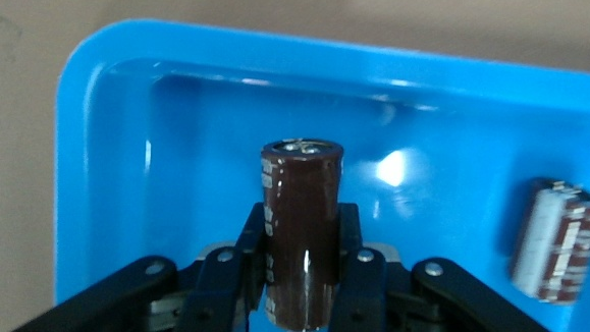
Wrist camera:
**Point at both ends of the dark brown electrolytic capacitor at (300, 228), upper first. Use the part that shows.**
(298, 139) and (303, 330)

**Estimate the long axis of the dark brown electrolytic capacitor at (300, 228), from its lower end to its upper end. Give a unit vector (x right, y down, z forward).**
[-0.03, -0.96, -0.26]

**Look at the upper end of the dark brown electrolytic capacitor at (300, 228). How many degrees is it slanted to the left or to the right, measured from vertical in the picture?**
2° left.

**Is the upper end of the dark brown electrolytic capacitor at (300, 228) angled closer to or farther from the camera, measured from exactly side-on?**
Closer.

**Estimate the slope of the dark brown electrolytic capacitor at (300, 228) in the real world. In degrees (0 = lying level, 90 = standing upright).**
4°.

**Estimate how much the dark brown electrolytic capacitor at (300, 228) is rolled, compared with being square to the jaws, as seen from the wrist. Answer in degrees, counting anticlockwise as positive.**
0

